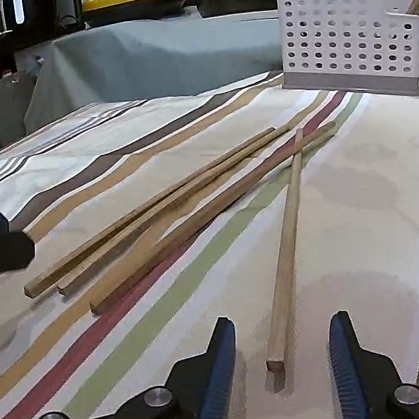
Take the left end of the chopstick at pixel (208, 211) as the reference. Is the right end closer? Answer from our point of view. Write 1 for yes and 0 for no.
0

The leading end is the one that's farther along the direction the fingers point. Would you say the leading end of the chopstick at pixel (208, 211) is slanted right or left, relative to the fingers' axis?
Right.

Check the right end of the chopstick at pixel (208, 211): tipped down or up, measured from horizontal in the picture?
Up.

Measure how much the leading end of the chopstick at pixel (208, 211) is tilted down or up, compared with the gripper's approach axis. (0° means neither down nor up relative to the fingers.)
23 deg up.

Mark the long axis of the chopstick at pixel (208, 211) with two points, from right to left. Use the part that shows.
(334, 121) and (89, 307)

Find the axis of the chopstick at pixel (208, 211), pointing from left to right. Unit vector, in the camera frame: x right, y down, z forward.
x=0.63, y=-0.47, z=0.62

